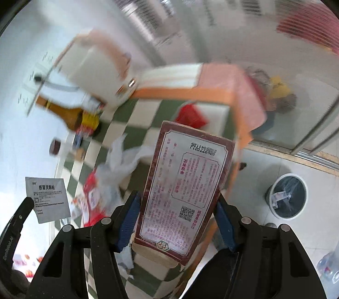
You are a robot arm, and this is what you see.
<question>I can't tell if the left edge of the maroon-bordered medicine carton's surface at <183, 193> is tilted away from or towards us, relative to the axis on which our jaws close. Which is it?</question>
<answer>away</answer>
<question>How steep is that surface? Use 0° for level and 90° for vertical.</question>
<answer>20 degrees</answer>
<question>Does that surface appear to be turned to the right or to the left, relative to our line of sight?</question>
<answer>left</answer>
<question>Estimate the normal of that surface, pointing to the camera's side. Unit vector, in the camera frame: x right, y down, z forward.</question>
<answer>[-0.32, 0.04, -0.95]</answer>
